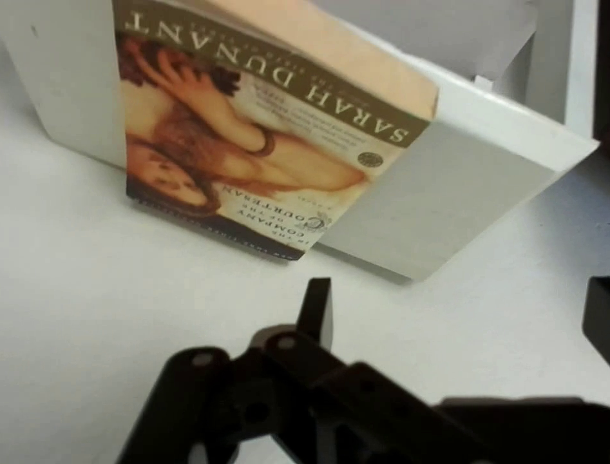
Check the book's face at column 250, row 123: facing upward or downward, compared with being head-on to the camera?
Down.
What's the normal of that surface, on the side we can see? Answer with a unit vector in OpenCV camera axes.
[-0.28, 0.83, -0.48]
